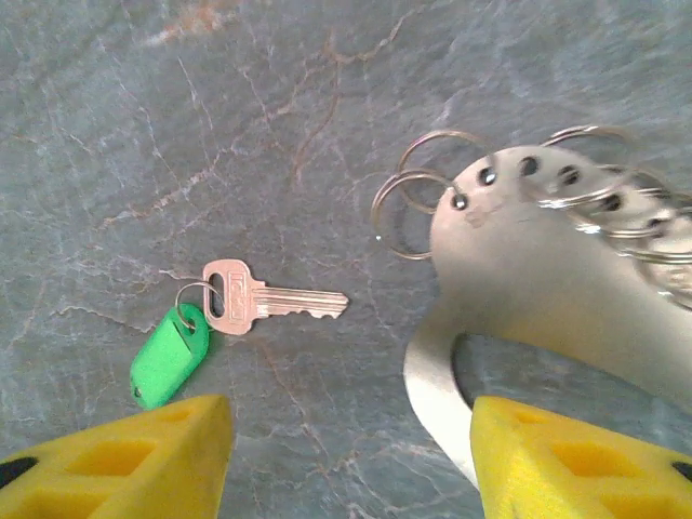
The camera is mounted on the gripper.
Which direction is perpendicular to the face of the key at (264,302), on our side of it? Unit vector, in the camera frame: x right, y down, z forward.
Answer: x=-0.41, y=0.08, z=-0.91
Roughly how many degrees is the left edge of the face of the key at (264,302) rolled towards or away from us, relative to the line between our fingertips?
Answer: 24 deg away from us
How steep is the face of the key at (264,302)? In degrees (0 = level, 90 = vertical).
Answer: 2 deg
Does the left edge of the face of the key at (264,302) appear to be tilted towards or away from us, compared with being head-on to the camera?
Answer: away from us
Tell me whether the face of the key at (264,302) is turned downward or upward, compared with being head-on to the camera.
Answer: downward
